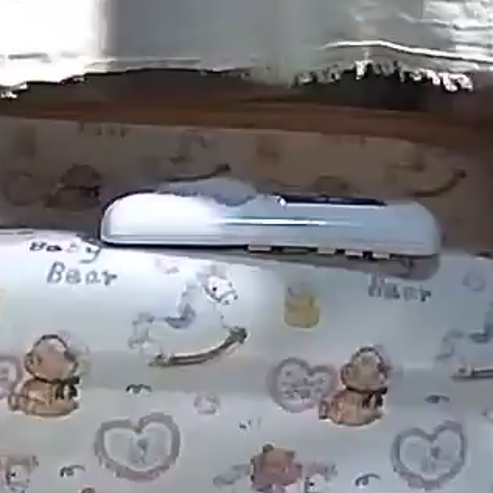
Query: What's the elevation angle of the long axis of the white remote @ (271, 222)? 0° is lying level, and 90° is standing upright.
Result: 2°
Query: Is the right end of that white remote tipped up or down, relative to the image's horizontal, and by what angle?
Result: 3° down
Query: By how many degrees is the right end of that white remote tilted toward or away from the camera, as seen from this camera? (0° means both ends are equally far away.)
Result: 3° away
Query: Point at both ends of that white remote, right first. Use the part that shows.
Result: (441, 233) and (101, 216)
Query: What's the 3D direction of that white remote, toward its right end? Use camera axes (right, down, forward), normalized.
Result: (1.00, 0.04, 0.02)
